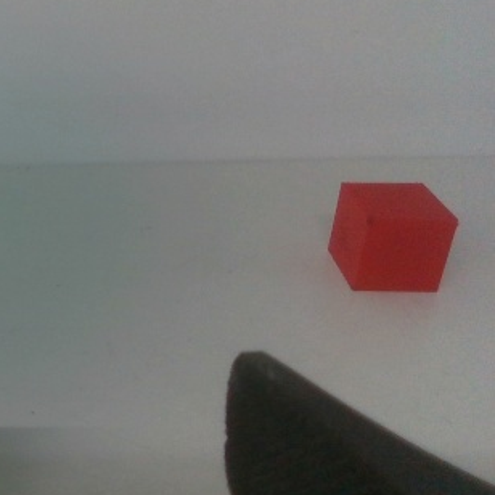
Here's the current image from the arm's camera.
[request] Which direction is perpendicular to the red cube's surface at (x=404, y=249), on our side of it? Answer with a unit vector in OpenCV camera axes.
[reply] x=0.21, y=0.51, z=-0.83
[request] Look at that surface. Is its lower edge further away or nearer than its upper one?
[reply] further away
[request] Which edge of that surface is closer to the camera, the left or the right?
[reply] the left edge
